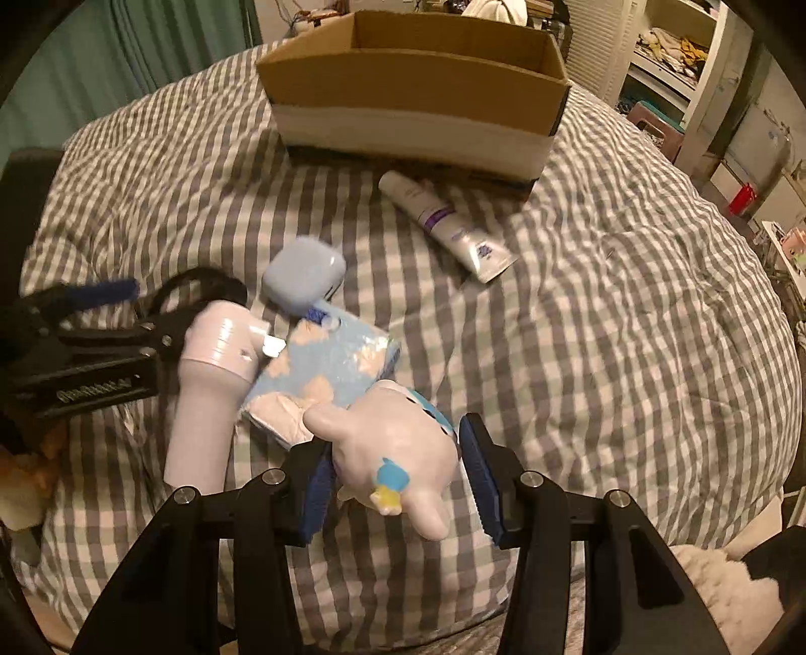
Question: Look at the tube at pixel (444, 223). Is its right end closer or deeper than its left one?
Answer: Closer

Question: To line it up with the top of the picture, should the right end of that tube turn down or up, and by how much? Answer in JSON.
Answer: {"turn": "up", "degrees": 39}

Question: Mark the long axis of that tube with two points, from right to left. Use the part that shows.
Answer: (503, 273) and (382, 176)

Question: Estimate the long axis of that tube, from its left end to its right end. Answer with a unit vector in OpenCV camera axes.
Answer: (0.64, 0.70, -0.32)

